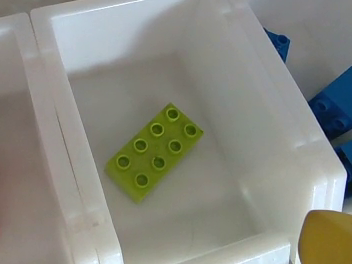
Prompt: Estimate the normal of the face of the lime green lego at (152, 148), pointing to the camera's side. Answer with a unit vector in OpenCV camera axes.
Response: [0.22, -0.36, -0.91]

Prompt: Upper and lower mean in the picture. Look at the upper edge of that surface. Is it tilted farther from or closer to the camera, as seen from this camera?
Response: Farther

